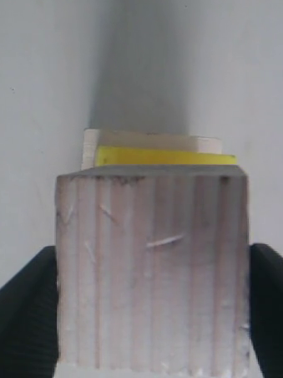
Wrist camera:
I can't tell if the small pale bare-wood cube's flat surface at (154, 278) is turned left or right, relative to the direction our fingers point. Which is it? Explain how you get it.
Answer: Normal (right, down, forward): x=-0.14, y=0.07, z=-0.99
Fingers: x=0.01, y=-0.41, z=0.91
Result: left
